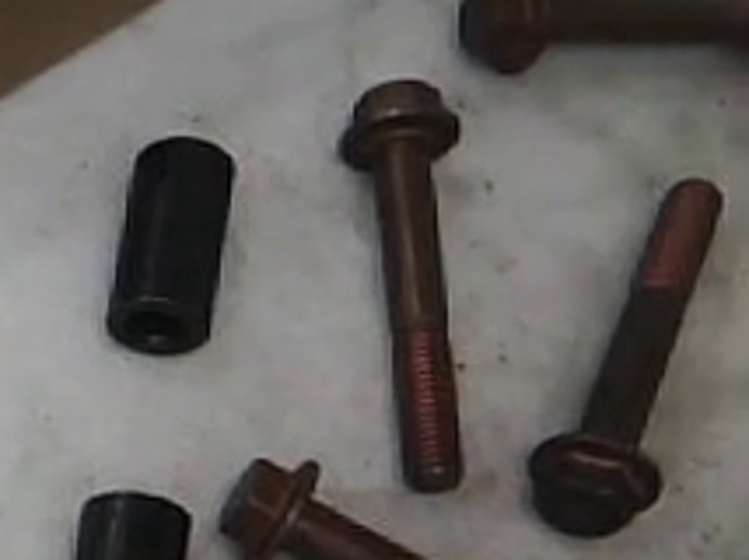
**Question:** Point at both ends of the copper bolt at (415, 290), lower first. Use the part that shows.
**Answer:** (440, 492) and (390, 82)

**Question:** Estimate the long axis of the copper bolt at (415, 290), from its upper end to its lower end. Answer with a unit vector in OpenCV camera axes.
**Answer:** x=0.12, y=0.86, z=-0.50

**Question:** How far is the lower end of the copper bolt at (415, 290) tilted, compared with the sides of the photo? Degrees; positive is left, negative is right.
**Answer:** -7

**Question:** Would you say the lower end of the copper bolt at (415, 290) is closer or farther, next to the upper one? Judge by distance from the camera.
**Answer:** Closer.

